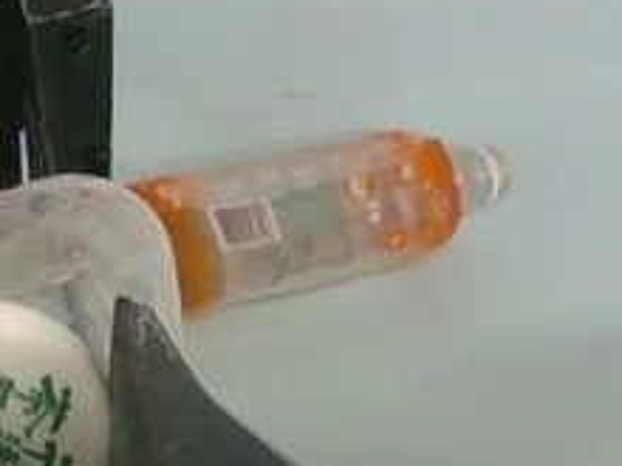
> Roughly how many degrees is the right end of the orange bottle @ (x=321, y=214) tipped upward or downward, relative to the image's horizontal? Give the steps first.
Ends: right (x=506, y=167); left (x=149, y=258)
Result: Upward by 14°.
